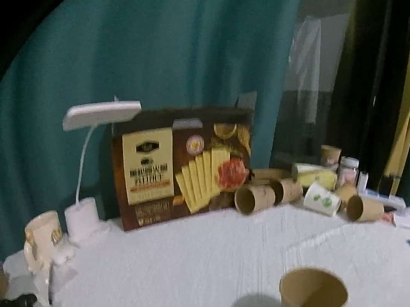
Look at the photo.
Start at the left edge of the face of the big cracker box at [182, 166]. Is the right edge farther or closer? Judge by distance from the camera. farther
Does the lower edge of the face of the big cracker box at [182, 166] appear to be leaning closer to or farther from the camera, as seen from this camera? farther from the camera
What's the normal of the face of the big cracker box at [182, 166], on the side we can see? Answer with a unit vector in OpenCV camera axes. x=0.30, y=0.15, z=-0.94
